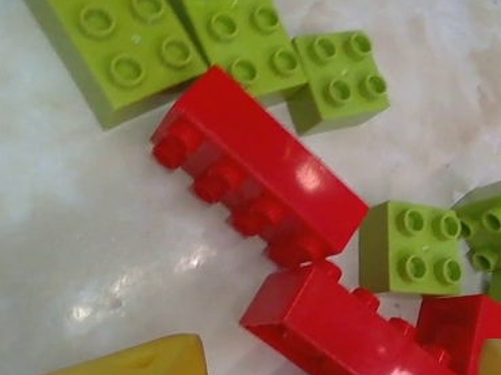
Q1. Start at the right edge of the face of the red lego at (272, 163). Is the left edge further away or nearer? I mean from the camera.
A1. Nearer

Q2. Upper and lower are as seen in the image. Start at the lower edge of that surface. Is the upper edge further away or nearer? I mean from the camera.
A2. Further away

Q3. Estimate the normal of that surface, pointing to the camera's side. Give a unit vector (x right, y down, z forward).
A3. [0.34, -0.23, -0.91]

